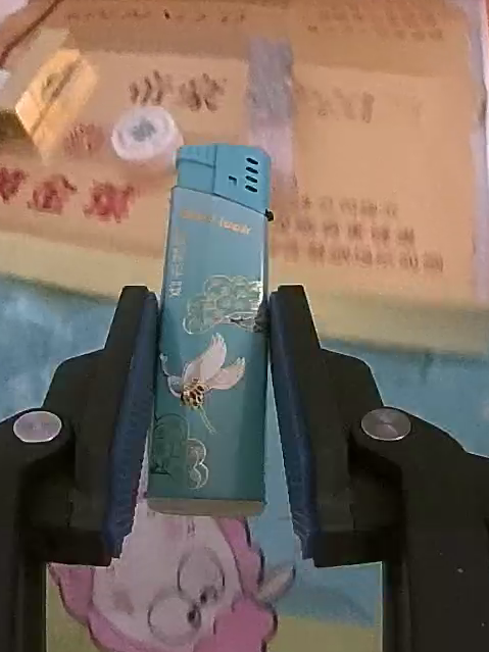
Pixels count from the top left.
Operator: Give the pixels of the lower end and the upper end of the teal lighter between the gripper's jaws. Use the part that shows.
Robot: (203, 515) and (221, 145)
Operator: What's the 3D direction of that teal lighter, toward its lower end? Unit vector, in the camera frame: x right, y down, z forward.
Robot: x=-0.02, y=0.95, z=-0.33
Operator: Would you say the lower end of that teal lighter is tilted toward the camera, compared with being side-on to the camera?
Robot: Yes.
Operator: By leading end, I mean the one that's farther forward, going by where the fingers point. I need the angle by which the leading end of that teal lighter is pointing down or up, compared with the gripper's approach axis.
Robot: 39° up.
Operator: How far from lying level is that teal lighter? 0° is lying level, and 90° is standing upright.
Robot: 10°.
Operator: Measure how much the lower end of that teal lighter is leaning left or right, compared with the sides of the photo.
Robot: 3° left.
